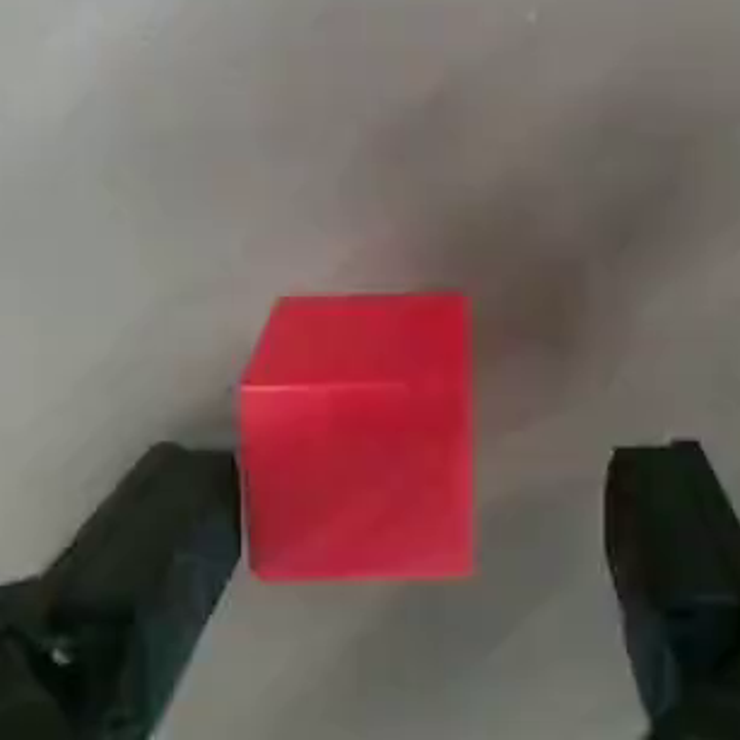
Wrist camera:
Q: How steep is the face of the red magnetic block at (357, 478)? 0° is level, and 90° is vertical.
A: 2°
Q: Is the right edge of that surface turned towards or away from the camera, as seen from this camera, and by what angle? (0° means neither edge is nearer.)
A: towards by 5°
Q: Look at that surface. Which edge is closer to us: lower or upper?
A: upper
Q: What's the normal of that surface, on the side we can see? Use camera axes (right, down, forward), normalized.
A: (-0.06, 0.41, -0.91)
